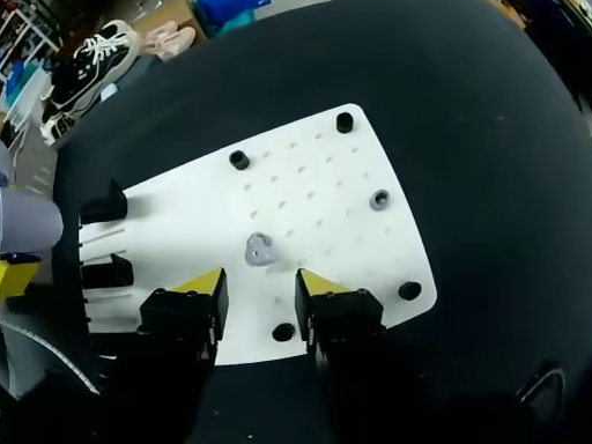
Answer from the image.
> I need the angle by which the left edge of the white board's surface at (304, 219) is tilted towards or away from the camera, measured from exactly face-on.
6° away
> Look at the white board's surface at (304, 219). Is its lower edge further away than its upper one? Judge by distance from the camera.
No
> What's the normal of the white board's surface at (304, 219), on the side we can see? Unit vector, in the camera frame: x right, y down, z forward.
[-0.13, -0.18, -0.97]
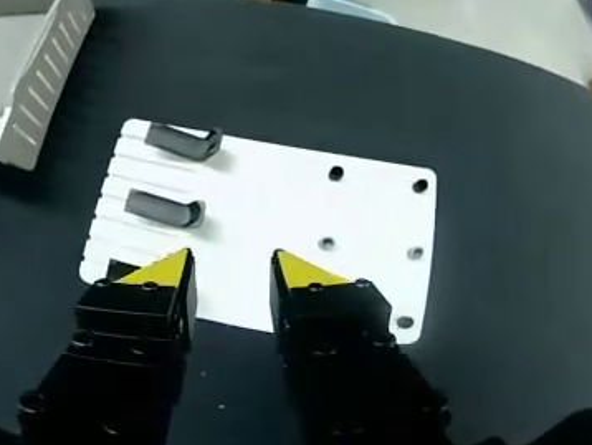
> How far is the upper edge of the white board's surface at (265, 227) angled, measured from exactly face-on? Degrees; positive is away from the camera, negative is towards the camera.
8
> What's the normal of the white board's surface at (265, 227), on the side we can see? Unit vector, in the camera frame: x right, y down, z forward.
[0.11, -0.15, -0.98]
